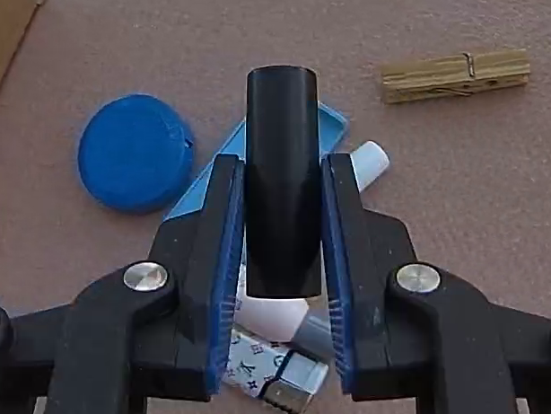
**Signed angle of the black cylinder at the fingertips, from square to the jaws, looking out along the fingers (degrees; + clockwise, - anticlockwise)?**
1

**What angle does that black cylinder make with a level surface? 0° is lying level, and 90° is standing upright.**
12 degrees

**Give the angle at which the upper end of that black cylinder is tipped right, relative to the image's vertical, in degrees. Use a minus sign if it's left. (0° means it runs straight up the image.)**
1

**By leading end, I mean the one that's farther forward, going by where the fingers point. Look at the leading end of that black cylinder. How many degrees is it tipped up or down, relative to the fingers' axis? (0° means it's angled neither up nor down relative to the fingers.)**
56 degrees up

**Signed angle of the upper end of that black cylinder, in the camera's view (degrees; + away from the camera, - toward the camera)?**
3

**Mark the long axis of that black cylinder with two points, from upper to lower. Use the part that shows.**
(286,66) and (280,297)

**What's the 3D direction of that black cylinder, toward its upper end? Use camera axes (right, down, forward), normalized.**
(0.03, -1.00, 0.01)

